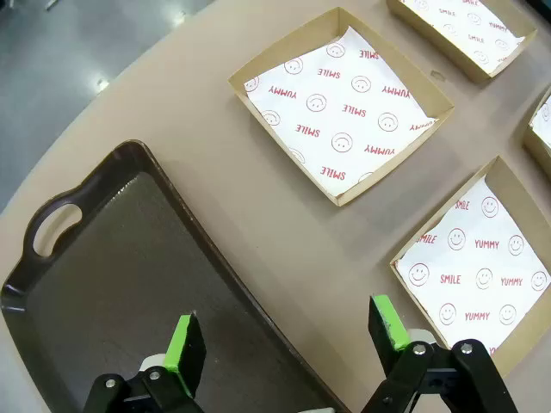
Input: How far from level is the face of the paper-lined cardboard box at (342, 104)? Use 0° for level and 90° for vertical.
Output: 0 degrees
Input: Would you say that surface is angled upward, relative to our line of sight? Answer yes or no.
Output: yes
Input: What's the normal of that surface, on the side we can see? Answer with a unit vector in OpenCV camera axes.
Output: [-0.13, -0.16, -0.98]
